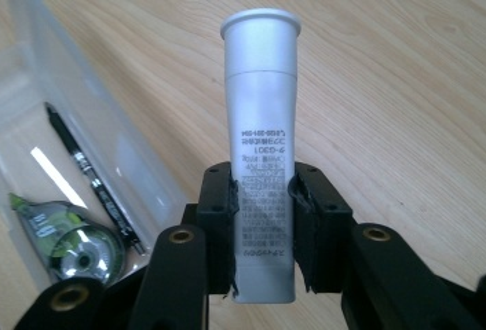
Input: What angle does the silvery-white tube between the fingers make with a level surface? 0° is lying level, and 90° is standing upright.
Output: 16°
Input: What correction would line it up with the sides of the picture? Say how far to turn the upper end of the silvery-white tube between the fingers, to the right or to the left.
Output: turn it right by 1°
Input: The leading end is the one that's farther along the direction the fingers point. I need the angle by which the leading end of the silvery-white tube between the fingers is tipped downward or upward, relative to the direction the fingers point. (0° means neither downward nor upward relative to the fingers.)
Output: up by 72°
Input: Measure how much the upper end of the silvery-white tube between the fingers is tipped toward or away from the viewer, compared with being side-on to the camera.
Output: away by 2°
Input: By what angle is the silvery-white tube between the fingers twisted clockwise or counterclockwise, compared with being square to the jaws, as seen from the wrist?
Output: CCW by 1°
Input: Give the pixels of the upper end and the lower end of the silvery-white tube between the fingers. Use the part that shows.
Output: column 261, row 9 and column 264, row 303
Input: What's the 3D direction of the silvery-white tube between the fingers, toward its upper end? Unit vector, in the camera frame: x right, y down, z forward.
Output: x=-0.01, y=-1.00, z=0.01
